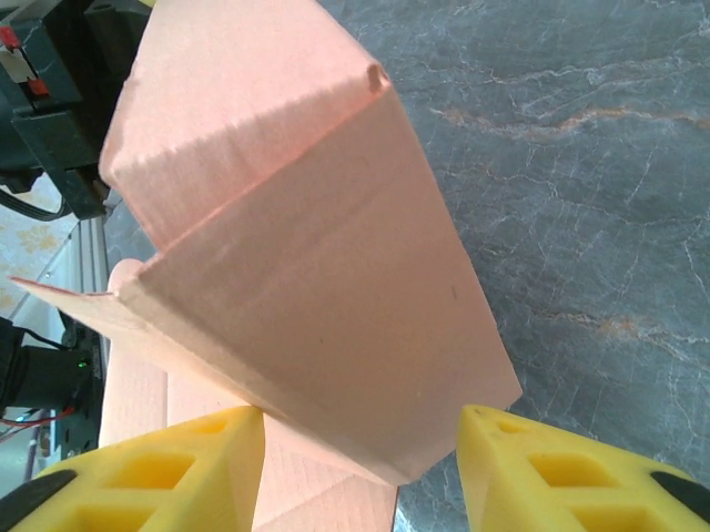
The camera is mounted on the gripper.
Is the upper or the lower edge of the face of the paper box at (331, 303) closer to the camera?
Upper.
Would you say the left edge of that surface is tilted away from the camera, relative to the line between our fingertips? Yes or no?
No.
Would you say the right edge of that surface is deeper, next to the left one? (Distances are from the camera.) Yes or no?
Yes.
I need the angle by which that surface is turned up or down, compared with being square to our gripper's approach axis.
Down by 8°.
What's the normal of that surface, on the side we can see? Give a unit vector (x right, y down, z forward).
[0.42, 0.51, -0.75]
